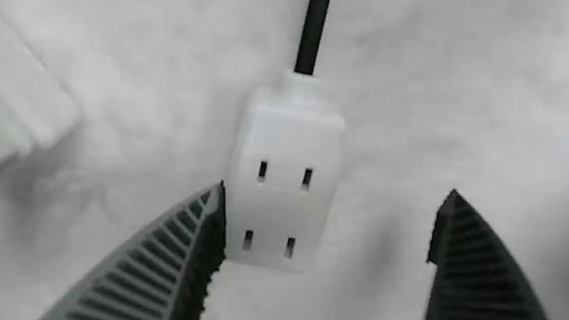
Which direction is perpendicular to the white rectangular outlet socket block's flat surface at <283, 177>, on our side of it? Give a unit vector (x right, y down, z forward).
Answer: (0.05, 0.37, -0.93)
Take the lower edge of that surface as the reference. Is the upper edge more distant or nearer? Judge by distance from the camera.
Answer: nearer
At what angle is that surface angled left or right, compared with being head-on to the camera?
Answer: right by 3°
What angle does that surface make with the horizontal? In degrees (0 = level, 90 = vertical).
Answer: 10°
